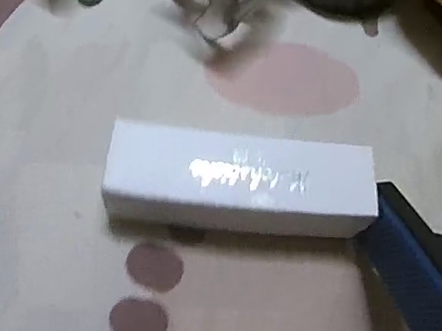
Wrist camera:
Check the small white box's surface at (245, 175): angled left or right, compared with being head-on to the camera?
right

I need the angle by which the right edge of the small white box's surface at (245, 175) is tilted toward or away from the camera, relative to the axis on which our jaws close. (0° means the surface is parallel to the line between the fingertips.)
1° away

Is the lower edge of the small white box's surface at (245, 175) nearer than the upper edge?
yep

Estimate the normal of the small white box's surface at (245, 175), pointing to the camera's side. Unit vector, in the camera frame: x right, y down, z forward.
[0.14, -0.31, -0.94]

